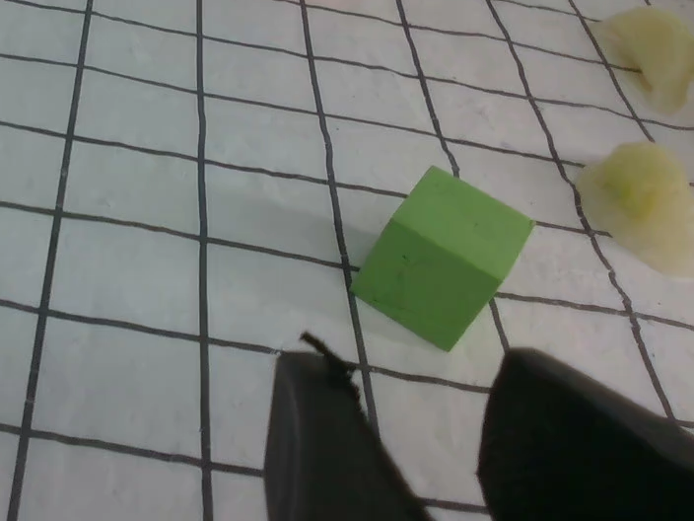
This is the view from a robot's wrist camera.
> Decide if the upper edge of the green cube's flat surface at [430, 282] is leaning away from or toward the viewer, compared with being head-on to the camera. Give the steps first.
Normal (right, down, forward): (-0.38, 0.51, -0.78)
Result: Toward
